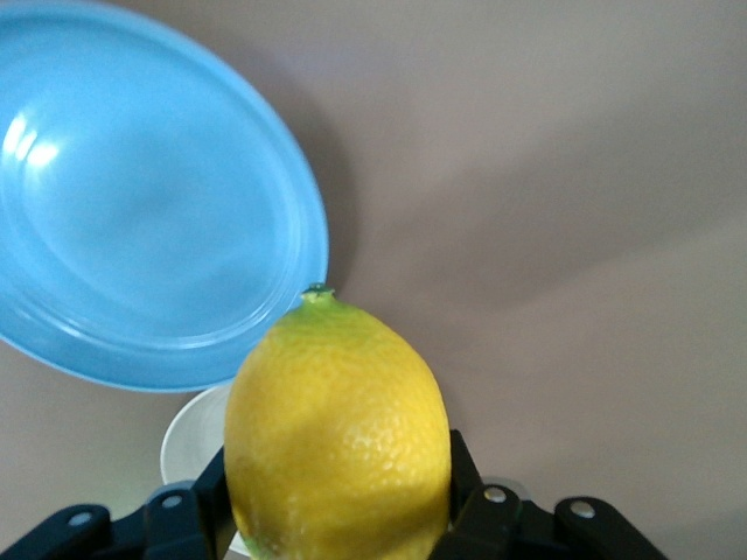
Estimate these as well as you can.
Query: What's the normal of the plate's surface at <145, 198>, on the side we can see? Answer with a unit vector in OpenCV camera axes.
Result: (-0.04, 0.52, -0.85)
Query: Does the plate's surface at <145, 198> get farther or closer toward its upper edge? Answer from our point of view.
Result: Closer
